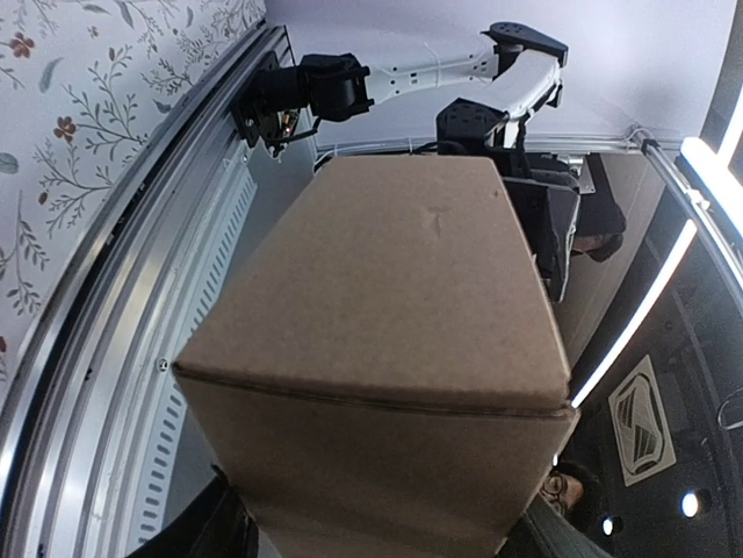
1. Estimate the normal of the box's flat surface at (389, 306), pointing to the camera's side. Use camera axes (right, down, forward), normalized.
[-0.05, -0.82, -0.57]
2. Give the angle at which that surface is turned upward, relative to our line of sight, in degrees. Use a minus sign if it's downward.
51
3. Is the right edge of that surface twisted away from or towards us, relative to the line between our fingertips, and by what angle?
Towards us by 3 deg
